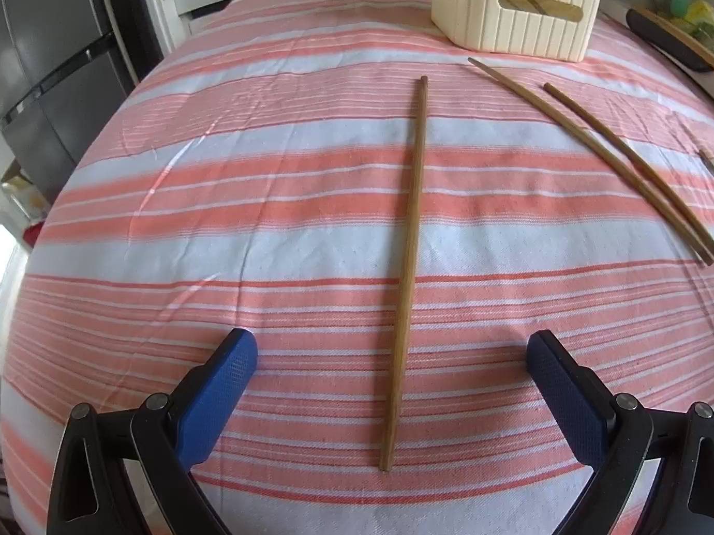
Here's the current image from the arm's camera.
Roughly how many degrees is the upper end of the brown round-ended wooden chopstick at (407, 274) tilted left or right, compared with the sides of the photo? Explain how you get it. Ends: upper (424, 75); lower (385, 471)
Result: right by 6°
